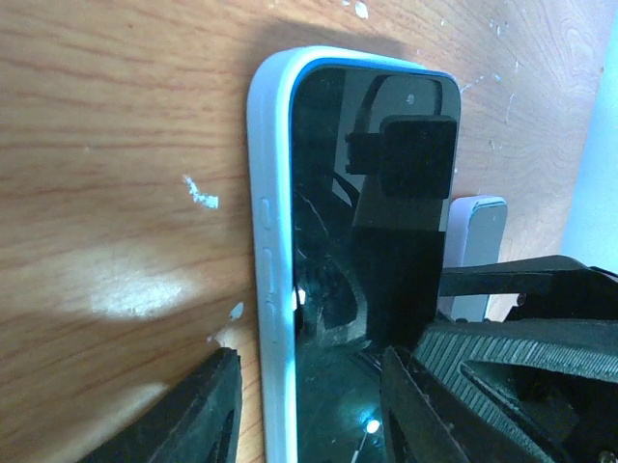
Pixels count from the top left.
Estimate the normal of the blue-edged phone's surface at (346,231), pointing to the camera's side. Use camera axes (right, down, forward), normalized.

[0.61, 0.23, -0.76]

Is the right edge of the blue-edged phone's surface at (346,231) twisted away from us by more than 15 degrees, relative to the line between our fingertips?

yes

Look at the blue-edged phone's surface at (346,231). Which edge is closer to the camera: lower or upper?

upper

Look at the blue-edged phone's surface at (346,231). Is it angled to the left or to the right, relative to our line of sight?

right

